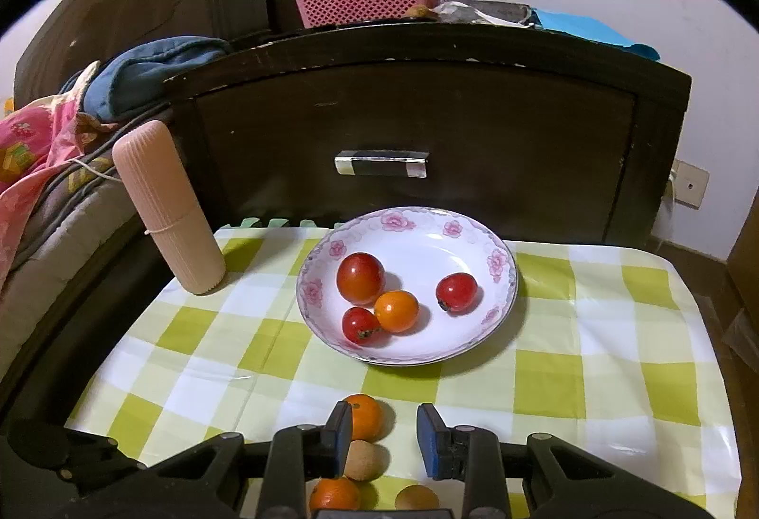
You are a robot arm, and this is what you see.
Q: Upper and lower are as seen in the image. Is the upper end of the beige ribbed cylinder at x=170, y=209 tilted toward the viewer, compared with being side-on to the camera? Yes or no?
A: yes
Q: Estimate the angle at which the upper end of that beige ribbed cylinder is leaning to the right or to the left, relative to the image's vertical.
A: 24 degrees left
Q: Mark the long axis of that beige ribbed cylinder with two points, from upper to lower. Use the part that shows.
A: x=137, y=127 and x=210, y=289
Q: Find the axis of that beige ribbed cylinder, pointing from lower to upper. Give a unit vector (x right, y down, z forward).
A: [-0.08, -0.77, -0.63]
